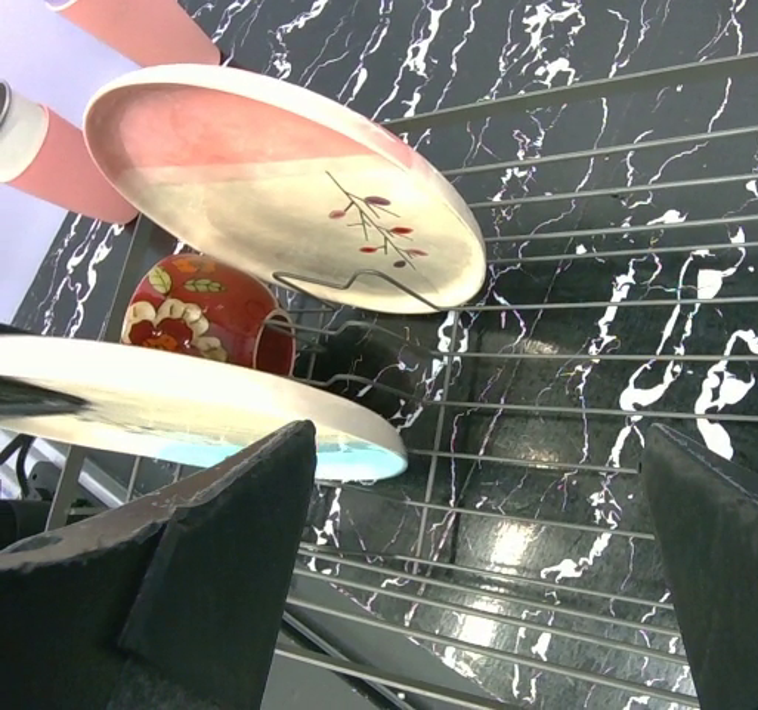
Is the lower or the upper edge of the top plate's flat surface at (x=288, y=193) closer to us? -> upper
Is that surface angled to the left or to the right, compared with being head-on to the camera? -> left
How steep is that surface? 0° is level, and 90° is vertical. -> 81 degrees
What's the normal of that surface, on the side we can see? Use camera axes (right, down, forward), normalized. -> (-0.29, 0.91, -0.31)
